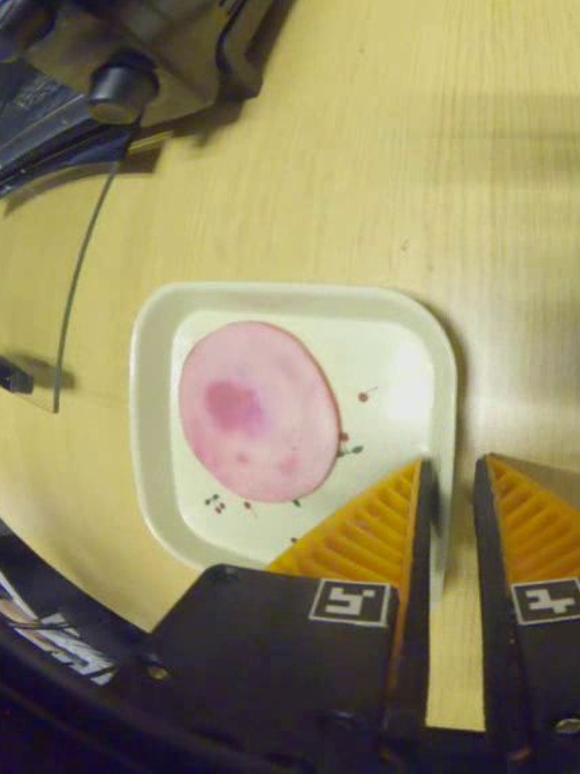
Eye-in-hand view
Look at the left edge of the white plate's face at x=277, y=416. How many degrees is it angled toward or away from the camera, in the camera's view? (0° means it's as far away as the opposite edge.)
32 deg away from the camera.
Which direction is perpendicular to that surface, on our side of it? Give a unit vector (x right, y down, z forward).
(-0.50, 0.06, -0.87)
